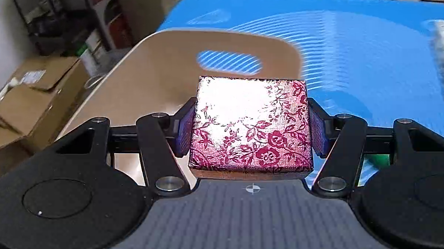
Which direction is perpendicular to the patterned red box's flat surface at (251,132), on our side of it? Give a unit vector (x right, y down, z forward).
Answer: x=-0.09, y=-0.41, z=-0.91
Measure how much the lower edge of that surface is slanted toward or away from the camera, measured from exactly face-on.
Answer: 22 degrees toward the camera
